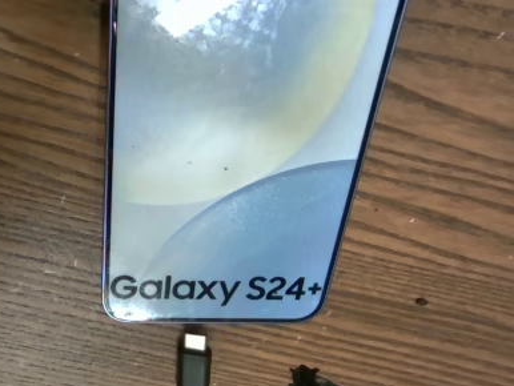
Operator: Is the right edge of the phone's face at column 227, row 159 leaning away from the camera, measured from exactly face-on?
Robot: Yes.
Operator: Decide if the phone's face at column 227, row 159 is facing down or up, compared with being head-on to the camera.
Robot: Down.
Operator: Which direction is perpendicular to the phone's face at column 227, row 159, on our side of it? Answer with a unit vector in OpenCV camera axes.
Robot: x=0.33, y=0.29, z=-0.90
